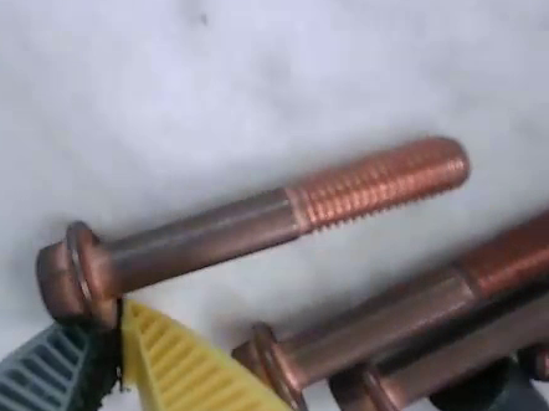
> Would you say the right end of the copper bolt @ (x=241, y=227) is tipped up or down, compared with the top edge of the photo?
Up
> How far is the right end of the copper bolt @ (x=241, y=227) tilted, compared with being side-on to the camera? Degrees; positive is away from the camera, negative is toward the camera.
5
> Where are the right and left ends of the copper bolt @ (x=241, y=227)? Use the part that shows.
(x=465, y=154) and (x=41, y=293)
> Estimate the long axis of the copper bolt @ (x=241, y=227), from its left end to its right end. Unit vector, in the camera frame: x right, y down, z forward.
x=0.94, y=-0.32, z=0.15
